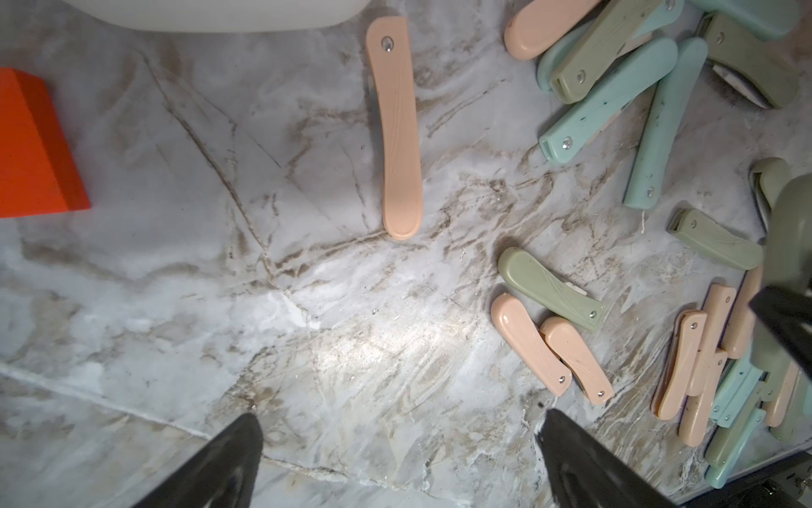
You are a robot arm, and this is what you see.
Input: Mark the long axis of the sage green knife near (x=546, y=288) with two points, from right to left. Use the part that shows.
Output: (x=600, y=326) and (x=499, y=257)
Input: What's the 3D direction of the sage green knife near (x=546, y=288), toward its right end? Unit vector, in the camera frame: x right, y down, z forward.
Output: (0.82, 0.45, 0.35)
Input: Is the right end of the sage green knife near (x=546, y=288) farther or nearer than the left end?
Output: farther
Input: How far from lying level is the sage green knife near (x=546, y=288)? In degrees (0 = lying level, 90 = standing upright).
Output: 1°
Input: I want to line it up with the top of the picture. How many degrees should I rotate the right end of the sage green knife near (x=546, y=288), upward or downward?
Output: turn it 34° upward
